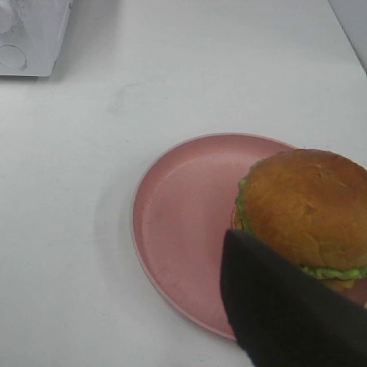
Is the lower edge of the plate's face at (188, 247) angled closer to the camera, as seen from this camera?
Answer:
yes
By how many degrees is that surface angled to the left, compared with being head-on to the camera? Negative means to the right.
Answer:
-9
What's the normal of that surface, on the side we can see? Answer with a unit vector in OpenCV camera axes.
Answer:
x=0.12, y=-0.57, z=-0.82
